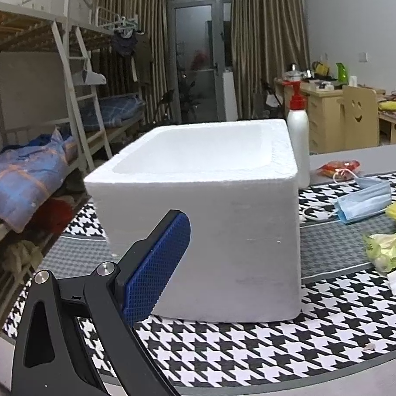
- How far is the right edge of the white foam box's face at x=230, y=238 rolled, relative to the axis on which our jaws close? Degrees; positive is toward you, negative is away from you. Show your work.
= Normal (right, down, forward): x=-0.17, y=0.48, z=-0.86
Line between the fingertips: x=0.93, y=0.05, z=-0.36
Result: -10
